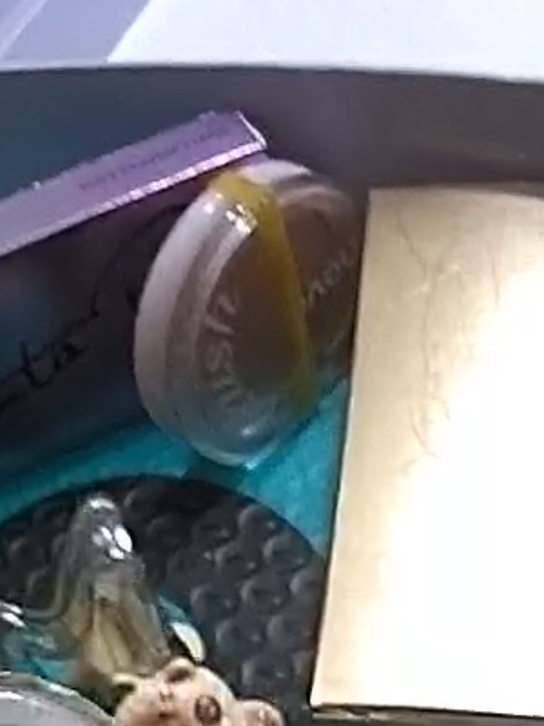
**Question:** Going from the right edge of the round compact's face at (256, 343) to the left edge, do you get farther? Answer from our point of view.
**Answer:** Nope

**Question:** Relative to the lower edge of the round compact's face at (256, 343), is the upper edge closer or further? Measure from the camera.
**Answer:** Closer

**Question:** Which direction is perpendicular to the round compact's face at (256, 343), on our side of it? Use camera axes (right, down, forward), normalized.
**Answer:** [0.65, 0.40, -0.65]

